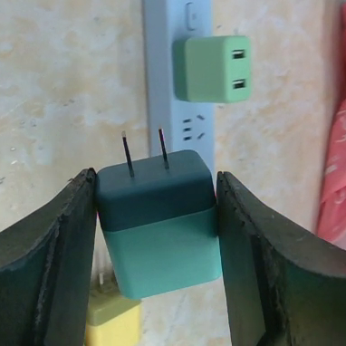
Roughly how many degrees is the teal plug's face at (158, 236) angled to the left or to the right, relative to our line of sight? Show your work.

Normal (right, down, forward): (0.18, 0.43, -0.89)
Result: right by 10°

